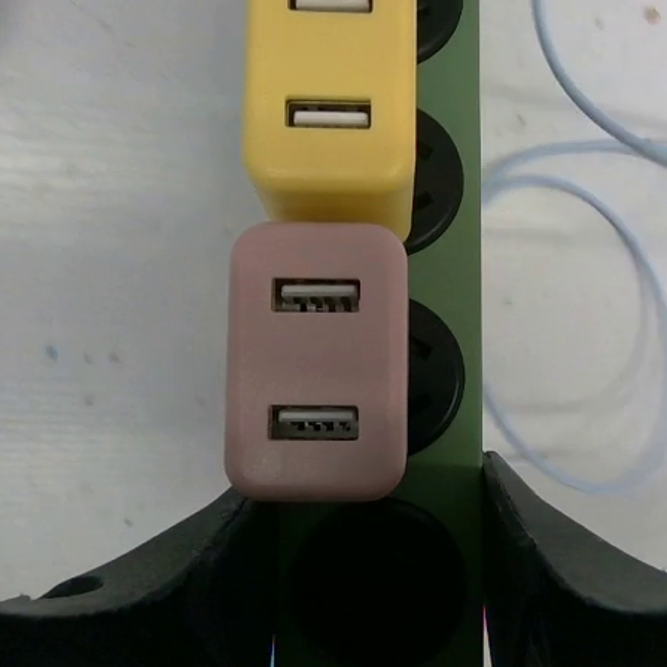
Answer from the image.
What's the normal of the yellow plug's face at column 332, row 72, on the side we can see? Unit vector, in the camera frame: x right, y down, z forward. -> (-0.03, -0.12, -0.99)
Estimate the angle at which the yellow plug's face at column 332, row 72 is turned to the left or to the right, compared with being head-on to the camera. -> 1° left
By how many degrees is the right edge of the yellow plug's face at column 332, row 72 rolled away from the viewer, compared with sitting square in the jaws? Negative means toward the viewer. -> 6
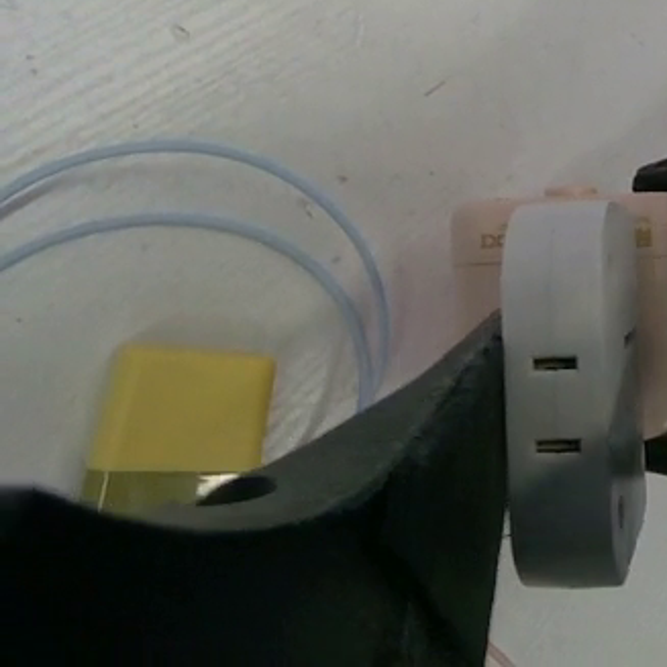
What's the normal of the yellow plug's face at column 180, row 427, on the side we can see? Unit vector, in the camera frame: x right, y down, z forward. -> (0.25, 0.02, -0.97)
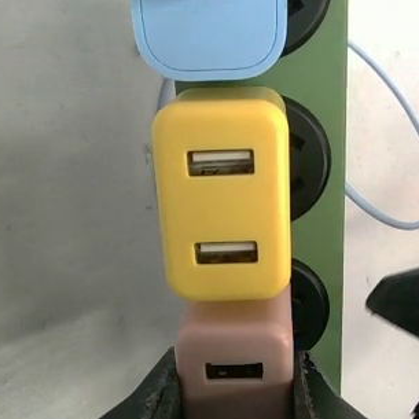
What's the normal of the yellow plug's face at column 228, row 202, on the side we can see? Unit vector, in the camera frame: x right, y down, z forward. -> (-0.07, 0.27, -0.96)
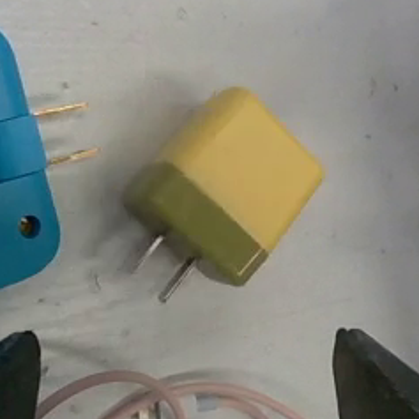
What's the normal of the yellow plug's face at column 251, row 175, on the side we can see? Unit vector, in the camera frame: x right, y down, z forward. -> (0.54, -0.03, -0.84)
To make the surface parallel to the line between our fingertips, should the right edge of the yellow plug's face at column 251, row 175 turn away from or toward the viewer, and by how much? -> Turn it 33° toward the viewer
